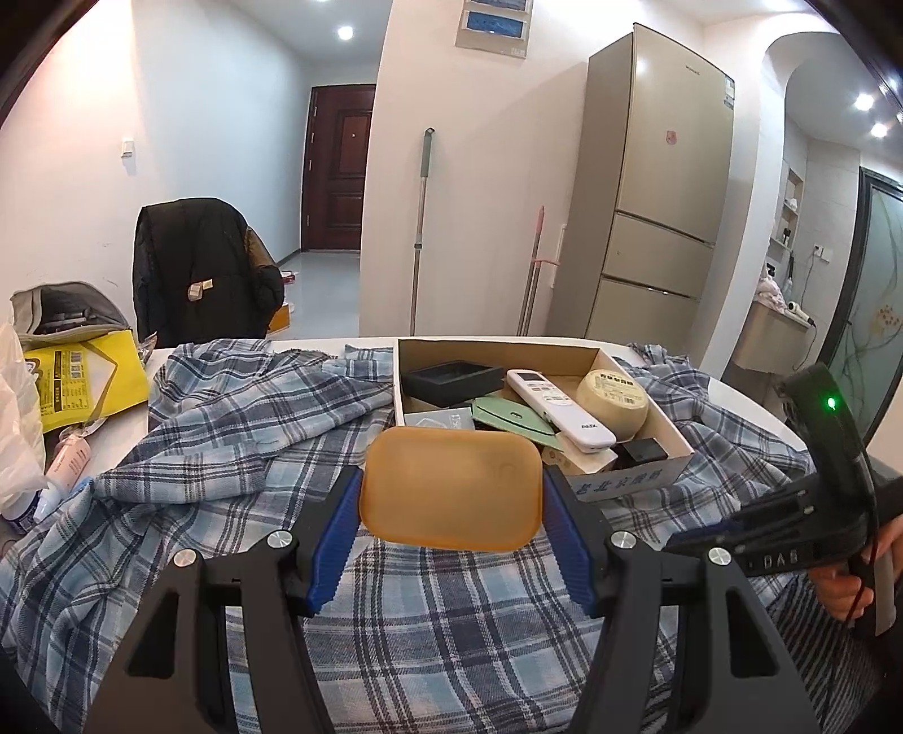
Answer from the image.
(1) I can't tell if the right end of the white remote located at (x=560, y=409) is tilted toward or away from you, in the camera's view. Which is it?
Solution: toward me
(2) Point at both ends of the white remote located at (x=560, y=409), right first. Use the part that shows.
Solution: (x=608, y=451) and (x=510, y=368)
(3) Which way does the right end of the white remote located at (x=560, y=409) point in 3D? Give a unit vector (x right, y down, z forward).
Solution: [0.32, 0.37, -0.87]
